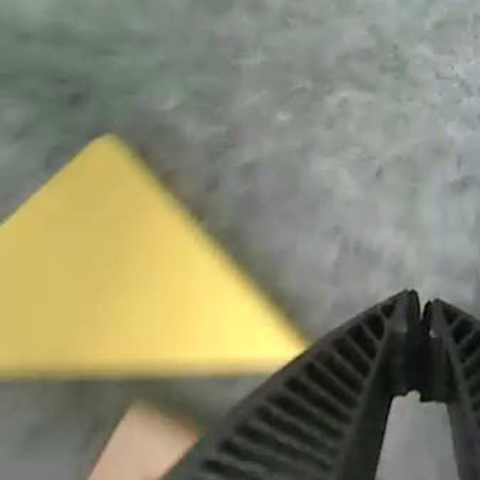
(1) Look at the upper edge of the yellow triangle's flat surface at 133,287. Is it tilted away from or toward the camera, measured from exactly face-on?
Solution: Away from the camera.
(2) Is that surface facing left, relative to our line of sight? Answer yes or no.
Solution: Yes.
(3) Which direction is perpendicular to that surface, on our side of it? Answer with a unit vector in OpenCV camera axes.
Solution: (-0.40, -0.22, -0.89)
